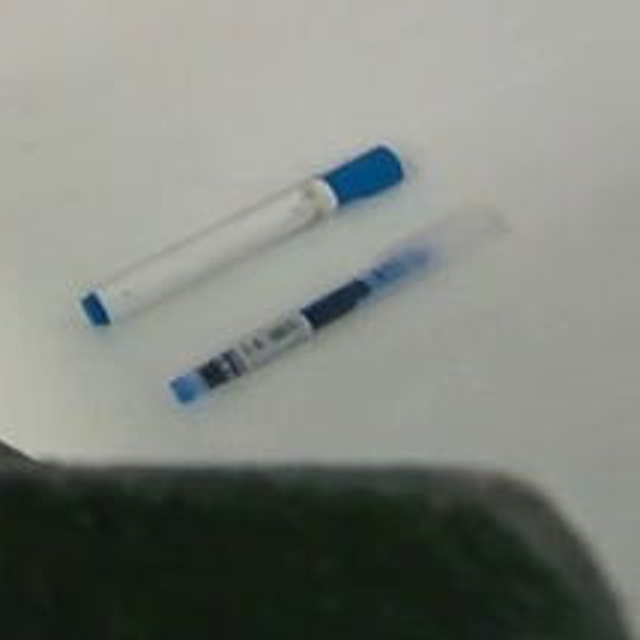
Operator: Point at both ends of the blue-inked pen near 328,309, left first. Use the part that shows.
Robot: 176,398 and 492,213
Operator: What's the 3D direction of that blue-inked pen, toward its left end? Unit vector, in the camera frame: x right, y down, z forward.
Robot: x=-0.76, y=0.51, z=-0.41
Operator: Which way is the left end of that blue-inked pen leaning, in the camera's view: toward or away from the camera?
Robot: Toward
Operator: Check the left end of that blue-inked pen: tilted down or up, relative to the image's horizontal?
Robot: Down
